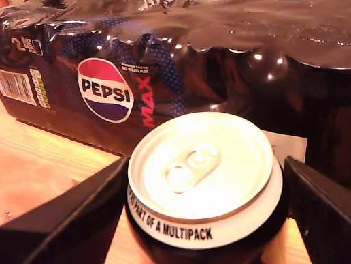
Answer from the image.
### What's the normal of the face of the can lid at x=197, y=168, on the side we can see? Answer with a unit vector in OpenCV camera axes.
(-0.19, -0.75, -0.63)

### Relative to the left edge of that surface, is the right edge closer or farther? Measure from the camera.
closer

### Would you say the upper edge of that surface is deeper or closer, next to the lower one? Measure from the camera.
deeper

